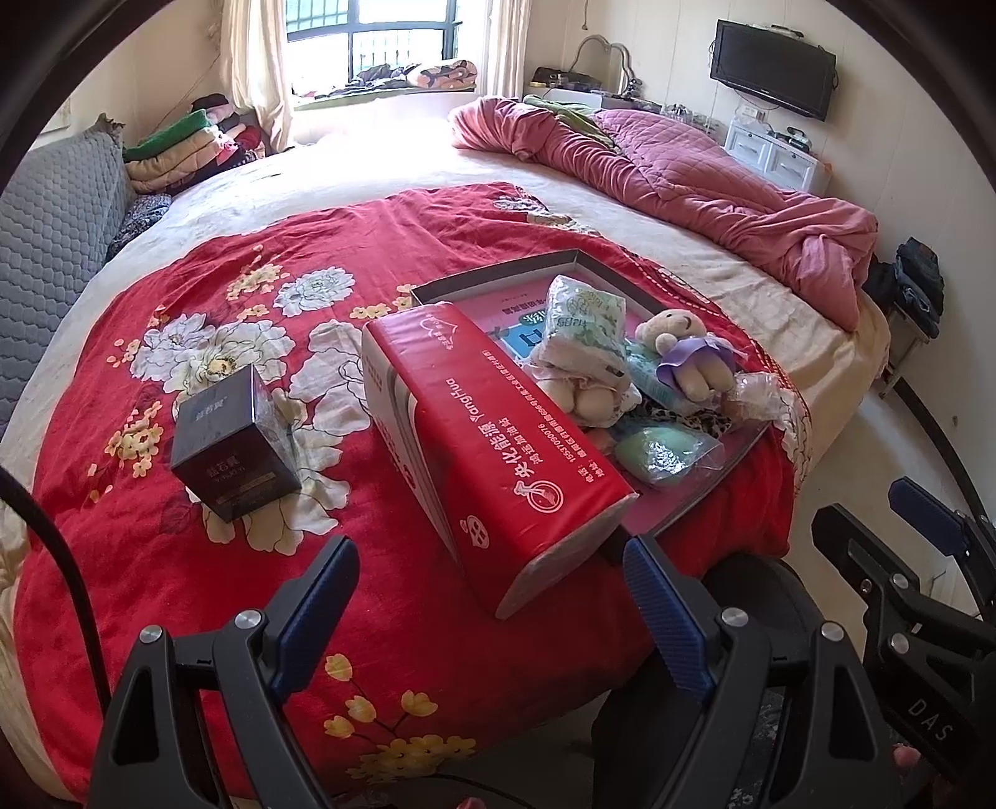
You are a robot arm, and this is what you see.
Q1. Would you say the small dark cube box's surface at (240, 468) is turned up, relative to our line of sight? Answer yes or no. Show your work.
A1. Normal (right, down, forward): [0.49, 0.56, -0.67]
Result: No

